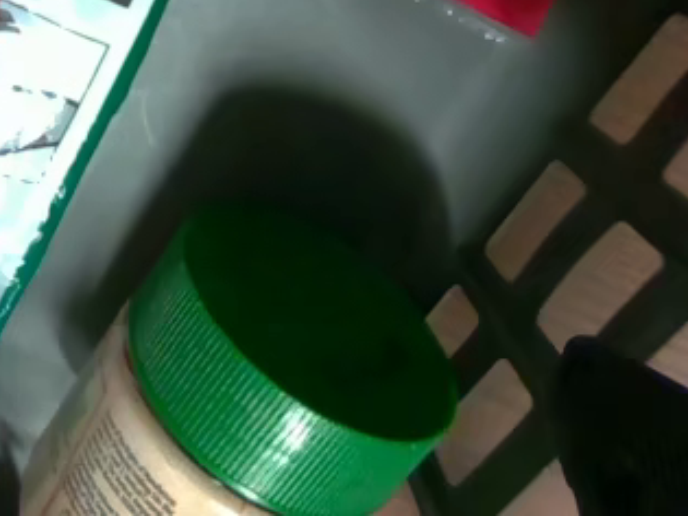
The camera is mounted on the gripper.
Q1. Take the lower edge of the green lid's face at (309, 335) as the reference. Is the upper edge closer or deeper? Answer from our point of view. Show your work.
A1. Normal (right, down, forward): [0.55, -0.66, -0.51]
Result: deeper

